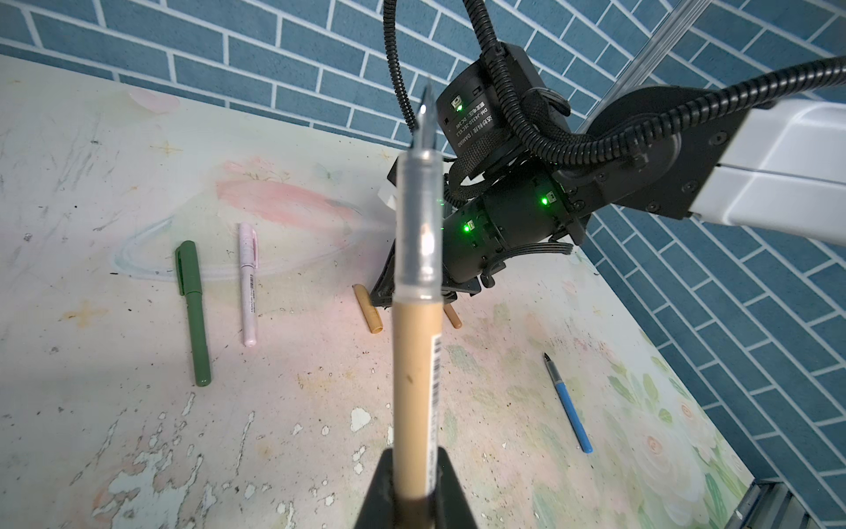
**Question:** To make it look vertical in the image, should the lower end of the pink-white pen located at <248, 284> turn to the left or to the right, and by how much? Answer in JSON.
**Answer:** {"turn": "none", "degrees": 0}

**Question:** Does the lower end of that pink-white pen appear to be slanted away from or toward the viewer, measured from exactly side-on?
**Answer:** Toward.

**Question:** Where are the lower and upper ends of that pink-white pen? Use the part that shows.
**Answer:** <249, 346> and <248, 223>

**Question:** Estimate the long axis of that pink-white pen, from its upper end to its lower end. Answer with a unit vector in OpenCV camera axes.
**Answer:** [0.30, 0.79, -0.54]

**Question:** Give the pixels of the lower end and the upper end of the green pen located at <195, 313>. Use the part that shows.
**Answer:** <205, 385> and <184, 240>

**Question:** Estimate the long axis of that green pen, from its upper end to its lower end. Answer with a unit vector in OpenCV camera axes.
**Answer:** [0.44, 0.78, -0.45]

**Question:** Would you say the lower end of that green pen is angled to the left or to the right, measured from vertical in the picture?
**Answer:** Right.

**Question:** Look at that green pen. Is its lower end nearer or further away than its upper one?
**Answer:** Nearer.

